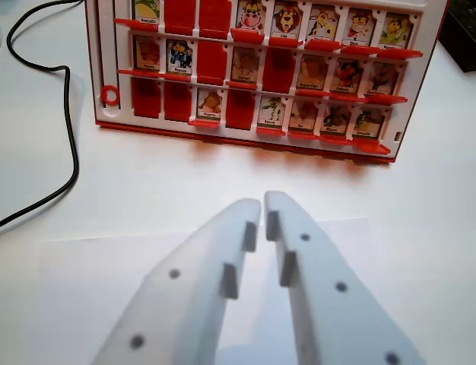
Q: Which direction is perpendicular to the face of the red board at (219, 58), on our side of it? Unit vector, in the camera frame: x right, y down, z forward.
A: [-0.07, 0.41, -0.91]
